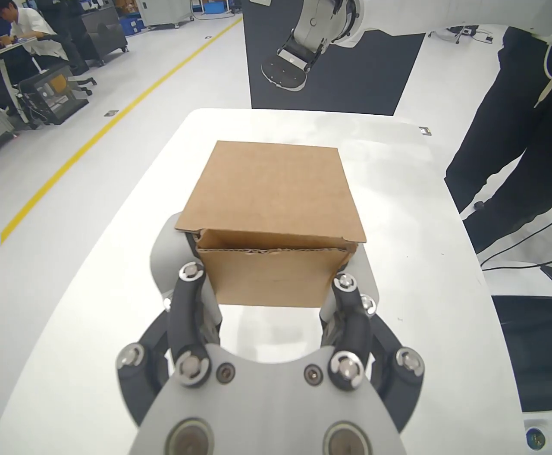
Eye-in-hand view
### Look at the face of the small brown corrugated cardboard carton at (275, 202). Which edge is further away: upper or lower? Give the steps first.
Normal (right, down, forward): (0.05, -0.64, -0.76)
Result: the upper edge

